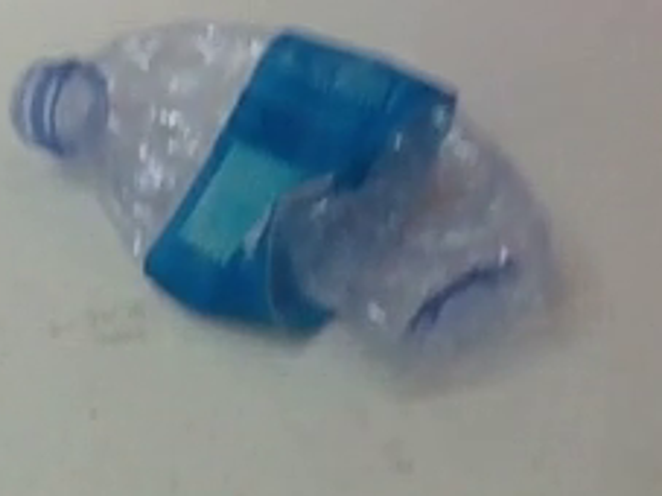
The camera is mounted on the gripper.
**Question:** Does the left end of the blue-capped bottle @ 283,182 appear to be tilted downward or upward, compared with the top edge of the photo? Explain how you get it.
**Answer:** Ends: left 25,68; right 548,301
Result: upward

